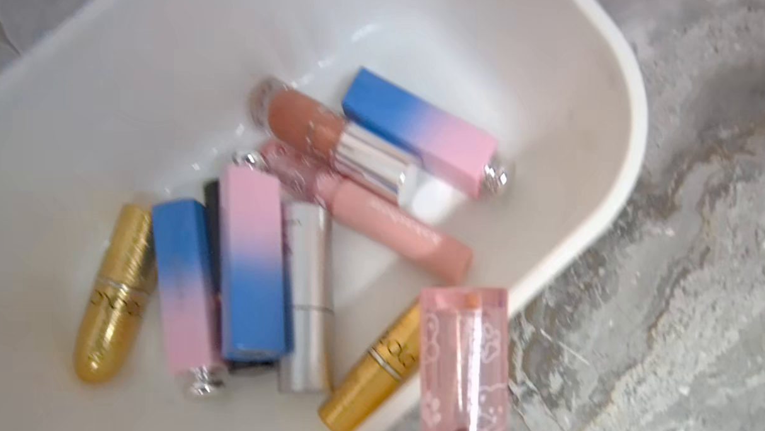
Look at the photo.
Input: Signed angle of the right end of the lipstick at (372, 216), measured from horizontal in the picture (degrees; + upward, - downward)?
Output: -31
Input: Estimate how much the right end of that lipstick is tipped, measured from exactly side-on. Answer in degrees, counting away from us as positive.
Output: -18
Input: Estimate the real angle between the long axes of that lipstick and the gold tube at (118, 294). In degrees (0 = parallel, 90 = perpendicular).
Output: 76 degrees
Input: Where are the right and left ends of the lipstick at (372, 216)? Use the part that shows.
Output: (467, 272) and (260, 150)
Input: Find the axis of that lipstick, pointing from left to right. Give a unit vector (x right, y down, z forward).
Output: x=0.85, y=0.44, z=-0.28
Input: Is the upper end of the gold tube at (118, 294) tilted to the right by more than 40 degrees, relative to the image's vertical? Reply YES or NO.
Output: NO
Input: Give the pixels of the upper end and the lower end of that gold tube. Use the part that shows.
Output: (144, 208) and (92, 383)
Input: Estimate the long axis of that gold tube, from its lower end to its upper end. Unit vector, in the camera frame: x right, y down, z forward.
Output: x=0.29, y=-0.91, z=0.30
